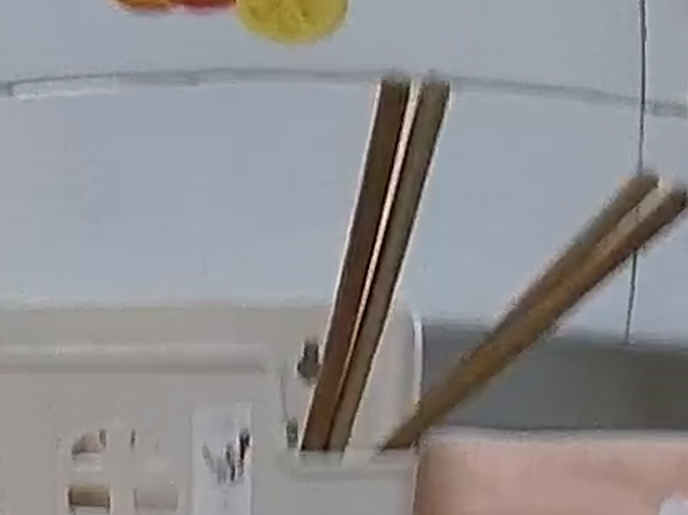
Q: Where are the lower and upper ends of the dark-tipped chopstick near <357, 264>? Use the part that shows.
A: <311, 452> and <397, 76>
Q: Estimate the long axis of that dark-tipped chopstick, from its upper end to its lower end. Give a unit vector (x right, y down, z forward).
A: [-0.18, 0.78, 0.59]
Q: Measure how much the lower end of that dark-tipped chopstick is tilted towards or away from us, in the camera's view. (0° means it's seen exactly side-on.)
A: 38° away
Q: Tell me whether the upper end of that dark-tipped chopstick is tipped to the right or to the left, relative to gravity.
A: right
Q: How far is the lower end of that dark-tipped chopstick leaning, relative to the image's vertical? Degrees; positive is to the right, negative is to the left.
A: -13
